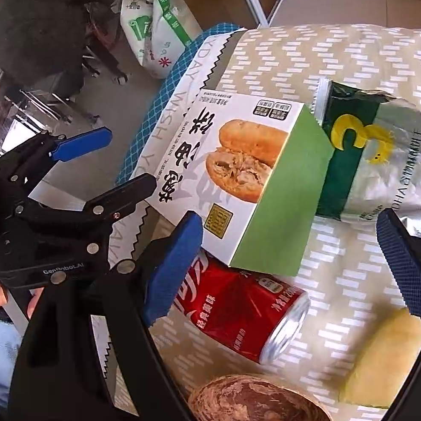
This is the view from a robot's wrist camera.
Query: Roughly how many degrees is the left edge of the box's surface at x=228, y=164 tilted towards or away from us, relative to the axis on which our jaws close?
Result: 21° away from us.
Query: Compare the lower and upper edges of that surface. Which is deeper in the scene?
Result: The upper edge.
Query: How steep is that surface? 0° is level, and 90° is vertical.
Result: 6°.
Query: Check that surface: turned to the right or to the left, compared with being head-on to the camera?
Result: To the left.
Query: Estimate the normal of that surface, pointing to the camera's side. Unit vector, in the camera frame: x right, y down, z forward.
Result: [-0.59, -0.24, -0.77]
